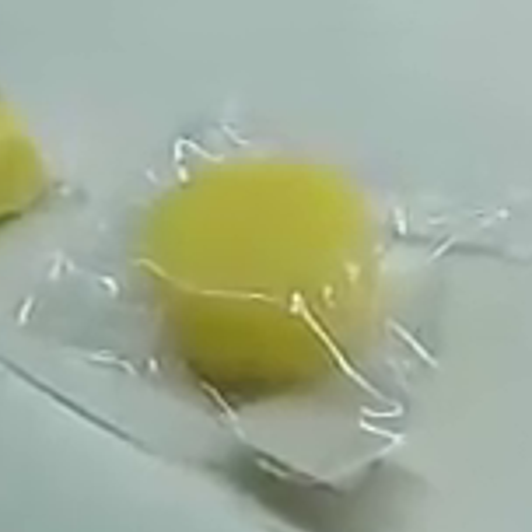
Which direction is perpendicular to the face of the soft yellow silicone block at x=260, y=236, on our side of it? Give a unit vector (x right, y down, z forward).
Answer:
x=-0.25, y=-0.68, z=-0.69
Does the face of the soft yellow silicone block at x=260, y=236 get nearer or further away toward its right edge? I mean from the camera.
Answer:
nearer
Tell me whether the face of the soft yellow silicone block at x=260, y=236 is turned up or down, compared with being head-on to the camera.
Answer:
up
